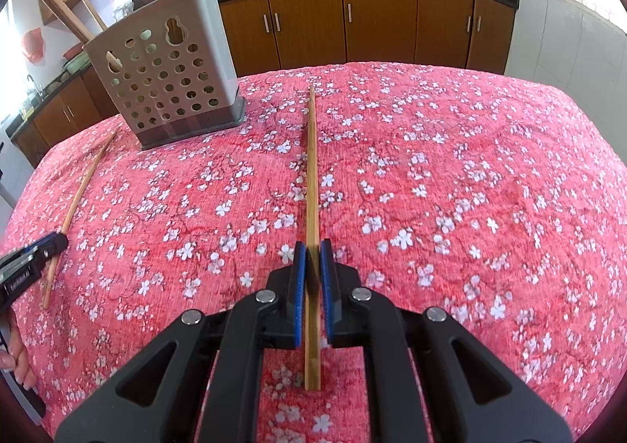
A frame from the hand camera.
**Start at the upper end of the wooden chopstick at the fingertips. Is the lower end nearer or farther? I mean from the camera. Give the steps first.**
Ends: lower 313,389; upper 311,85
Axis, upper to lower (right, down, forward): (0.01, 0.84, -0.54)
Result: Nearer

